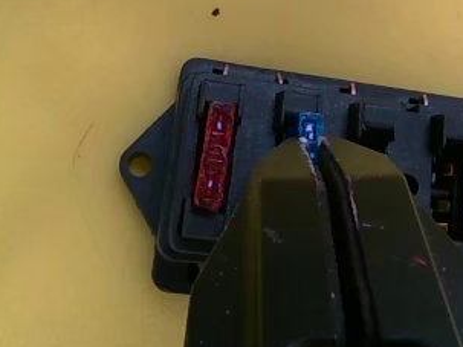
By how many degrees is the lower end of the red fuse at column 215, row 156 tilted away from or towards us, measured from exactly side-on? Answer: 11 degrees towards
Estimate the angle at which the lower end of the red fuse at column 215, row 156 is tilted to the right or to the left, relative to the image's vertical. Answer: 9 degrees left
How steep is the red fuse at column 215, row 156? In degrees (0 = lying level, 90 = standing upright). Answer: 5 degrees
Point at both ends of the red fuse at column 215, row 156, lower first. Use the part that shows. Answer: column 207, row 211 and column 224, row 102
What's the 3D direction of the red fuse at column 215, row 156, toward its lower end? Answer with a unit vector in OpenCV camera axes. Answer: (-0.14, 0.98, -0.16)
